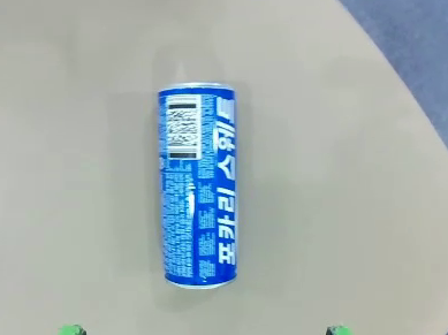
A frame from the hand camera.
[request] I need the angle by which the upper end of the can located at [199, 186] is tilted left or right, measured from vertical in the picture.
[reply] left by 1 degree
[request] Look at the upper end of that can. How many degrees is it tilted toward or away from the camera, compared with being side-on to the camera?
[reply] toward by 5 degrees
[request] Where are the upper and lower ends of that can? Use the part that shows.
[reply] [197, 84] and [202, 288]
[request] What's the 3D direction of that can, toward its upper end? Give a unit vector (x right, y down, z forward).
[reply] x=-0.02, y=-1.00, z=-0.04
